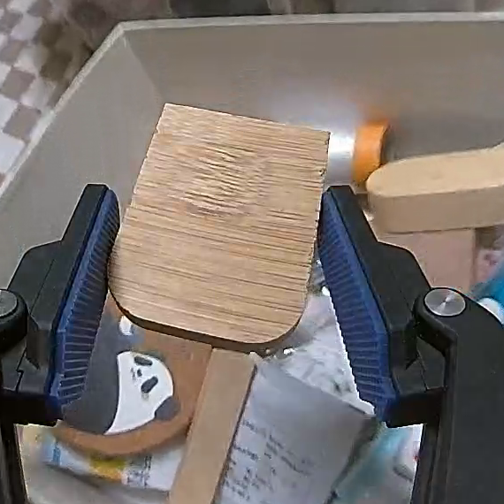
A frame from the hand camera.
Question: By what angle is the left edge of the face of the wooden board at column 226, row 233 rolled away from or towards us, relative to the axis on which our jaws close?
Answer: 1 deg towards

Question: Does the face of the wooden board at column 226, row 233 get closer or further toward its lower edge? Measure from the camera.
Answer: closer

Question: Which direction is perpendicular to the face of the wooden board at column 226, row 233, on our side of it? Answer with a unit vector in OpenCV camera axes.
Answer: (0.07, -0.37, -0.93)

